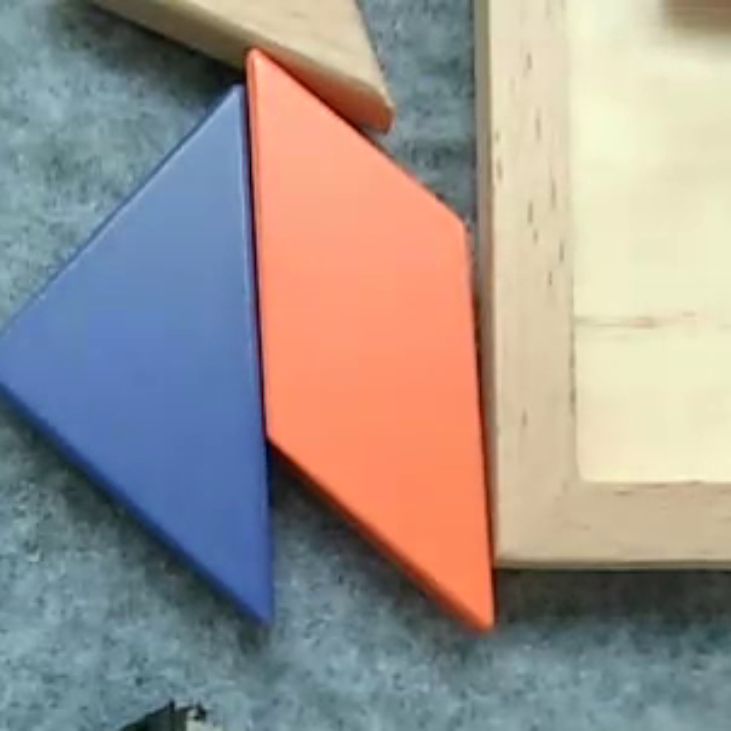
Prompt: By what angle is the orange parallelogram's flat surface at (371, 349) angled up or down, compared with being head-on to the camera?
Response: 17° up.

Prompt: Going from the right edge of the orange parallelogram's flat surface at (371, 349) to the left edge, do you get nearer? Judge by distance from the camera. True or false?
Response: True.

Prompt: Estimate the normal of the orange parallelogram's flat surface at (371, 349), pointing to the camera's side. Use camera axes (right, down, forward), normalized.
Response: [0.14, -0.28, -0.95]

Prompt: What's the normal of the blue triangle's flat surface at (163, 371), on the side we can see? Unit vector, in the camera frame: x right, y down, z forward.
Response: [0.11, -0.29, -0.95]

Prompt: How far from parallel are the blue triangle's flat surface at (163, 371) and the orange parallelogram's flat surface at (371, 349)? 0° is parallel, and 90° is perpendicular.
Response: 2°.

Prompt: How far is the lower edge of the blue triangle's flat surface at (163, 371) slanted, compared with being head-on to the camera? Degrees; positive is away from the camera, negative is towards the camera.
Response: -17

